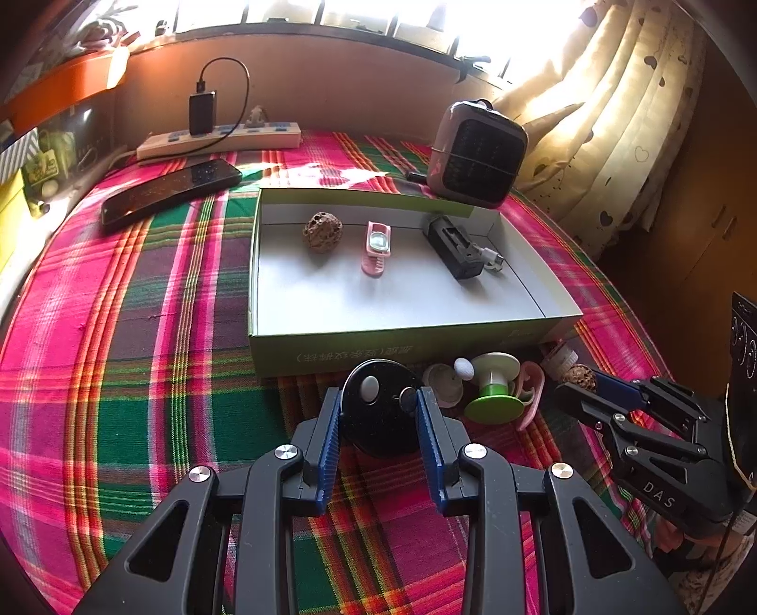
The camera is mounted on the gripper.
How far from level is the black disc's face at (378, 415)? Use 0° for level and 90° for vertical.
25 degrees
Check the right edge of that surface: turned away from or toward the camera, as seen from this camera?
away
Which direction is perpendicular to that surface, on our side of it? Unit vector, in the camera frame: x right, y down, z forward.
(0.39, -0.29, -0.88)
